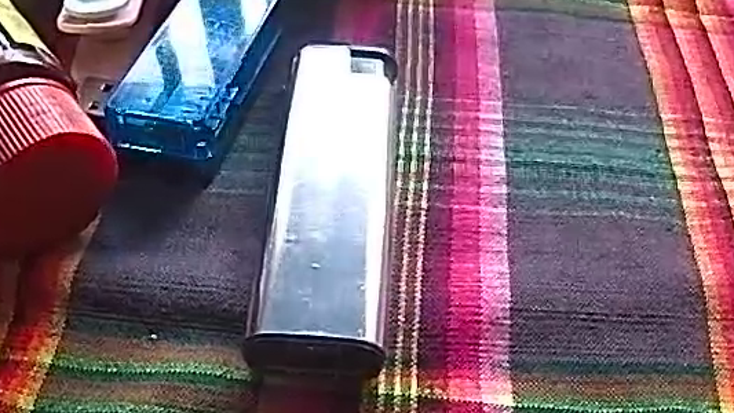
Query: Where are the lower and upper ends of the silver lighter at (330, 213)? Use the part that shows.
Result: (309, 381) and (350, 45)
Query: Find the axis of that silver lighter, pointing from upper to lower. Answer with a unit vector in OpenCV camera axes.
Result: (-0.06, 0.72, -0.69)
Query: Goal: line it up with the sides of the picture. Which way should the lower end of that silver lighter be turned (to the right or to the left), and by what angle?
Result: Turn it to the right by 7 deg.
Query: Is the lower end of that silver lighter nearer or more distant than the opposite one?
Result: Nearer.
